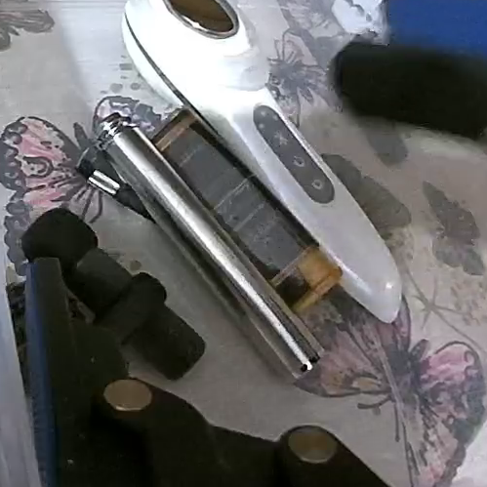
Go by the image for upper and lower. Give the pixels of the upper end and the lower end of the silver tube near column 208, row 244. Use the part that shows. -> column 104, row 119 and column 308, row 371
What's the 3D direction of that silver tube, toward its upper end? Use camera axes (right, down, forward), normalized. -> [-0.64, -0.76, 0.08]
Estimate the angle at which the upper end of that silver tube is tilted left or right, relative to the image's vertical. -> 39° left.
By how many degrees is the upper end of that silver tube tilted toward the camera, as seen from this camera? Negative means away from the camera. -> -7
